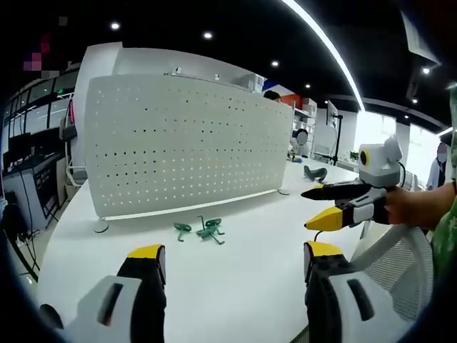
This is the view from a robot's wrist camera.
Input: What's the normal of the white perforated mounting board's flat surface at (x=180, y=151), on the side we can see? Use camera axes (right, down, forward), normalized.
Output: [0.53, 0.28, -0.80]
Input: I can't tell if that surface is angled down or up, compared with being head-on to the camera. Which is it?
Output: Down
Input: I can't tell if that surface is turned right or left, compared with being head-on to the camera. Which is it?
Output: Right
